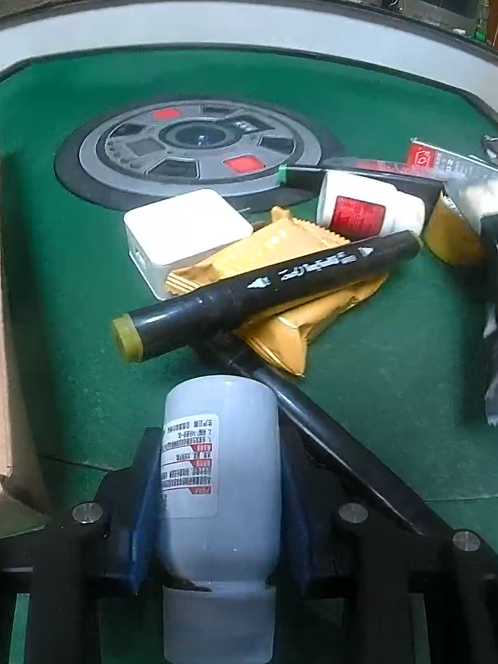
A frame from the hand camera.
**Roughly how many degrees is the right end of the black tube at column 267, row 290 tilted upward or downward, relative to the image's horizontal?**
19 deg up

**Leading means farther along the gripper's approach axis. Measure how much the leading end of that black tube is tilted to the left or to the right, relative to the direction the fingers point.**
63 deg right

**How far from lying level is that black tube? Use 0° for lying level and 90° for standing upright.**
4 deg

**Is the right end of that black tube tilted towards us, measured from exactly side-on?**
No

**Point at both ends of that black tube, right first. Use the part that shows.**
column 418, row 239 and column 117, row 345

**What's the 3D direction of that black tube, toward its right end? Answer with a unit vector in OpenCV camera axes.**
x=0.83, y=-0.34, z=0.45

